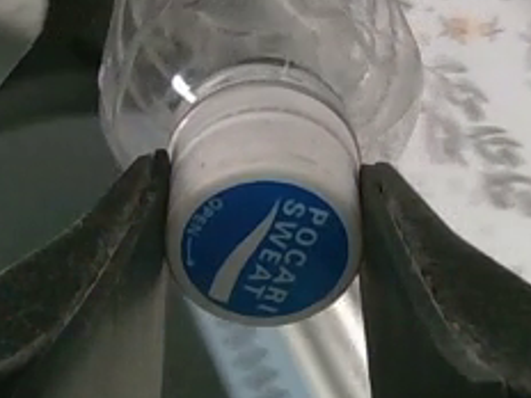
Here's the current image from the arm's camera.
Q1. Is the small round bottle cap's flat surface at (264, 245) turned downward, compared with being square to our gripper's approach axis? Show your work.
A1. Normal (right, down, forward): x=-0.01, y=0.54, z=-0.84
Fingers: x=0.01, y=-0.85, z=0.52
Result: nope

